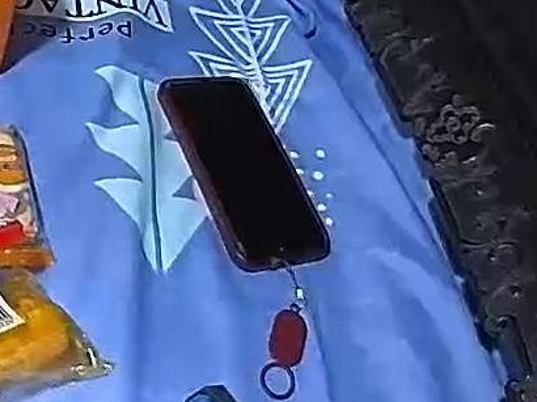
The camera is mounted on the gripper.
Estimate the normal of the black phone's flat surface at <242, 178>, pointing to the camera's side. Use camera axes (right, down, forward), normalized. x=0.42, y=-0.59, z=-0.69
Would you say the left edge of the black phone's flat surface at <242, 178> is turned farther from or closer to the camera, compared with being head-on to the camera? closer
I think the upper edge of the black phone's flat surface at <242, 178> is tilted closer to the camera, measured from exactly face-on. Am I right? no
